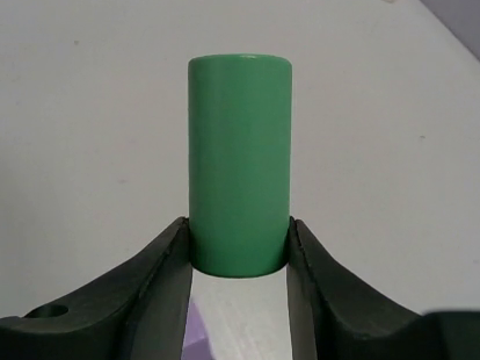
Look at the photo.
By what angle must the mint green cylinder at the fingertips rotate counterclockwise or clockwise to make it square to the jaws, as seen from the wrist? Turn it 4 degrees counterclockwise
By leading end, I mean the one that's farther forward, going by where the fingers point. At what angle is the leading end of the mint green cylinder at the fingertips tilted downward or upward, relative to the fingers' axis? 48 degrees upward
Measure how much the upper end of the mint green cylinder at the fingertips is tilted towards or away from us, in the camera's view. 7 degrees towards us
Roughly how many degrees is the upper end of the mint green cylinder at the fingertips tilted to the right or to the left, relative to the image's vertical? 3 degrees to the right
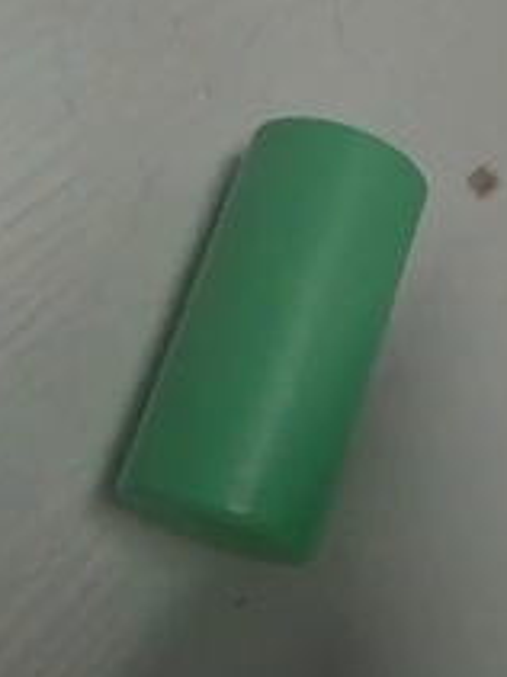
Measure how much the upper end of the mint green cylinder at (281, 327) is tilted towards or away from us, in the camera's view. 15 degrees away from us
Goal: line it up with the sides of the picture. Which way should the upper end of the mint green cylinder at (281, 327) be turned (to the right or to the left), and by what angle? Turn it 18 degrees to the left
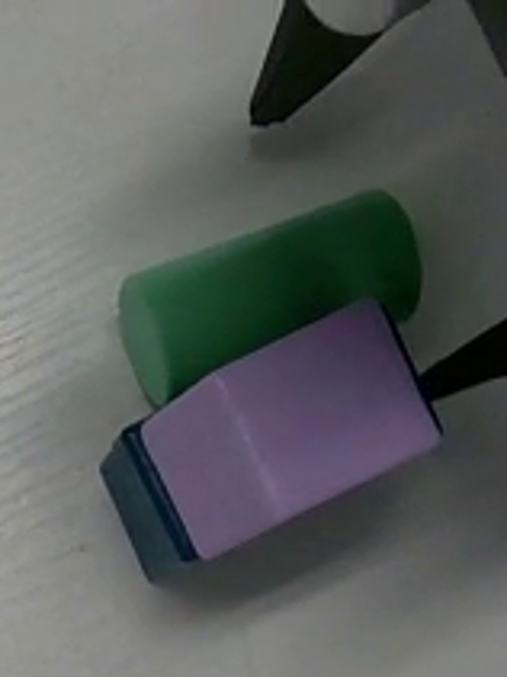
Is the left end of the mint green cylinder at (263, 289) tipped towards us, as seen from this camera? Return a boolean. True
